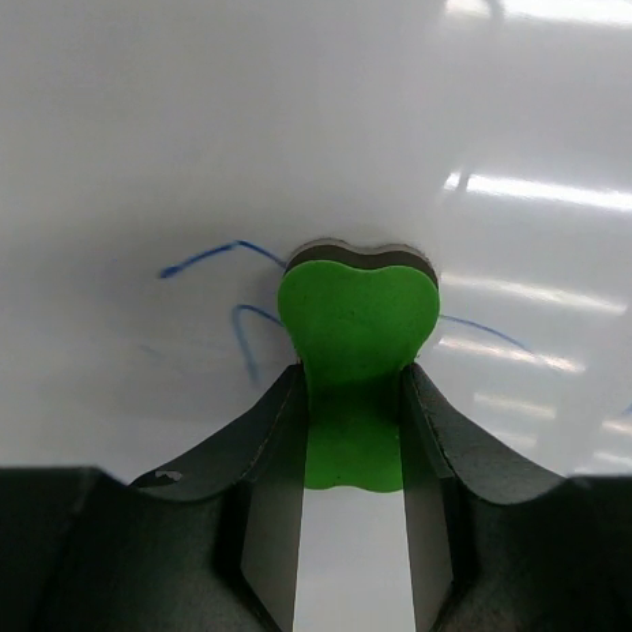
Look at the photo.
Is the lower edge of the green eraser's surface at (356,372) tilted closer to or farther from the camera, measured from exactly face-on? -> farther
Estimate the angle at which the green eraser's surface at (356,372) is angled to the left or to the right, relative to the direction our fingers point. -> right by 2°
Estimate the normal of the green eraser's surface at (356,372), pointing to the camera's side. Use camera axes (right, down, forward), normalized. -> [-0.05, 0.39, -0.92]
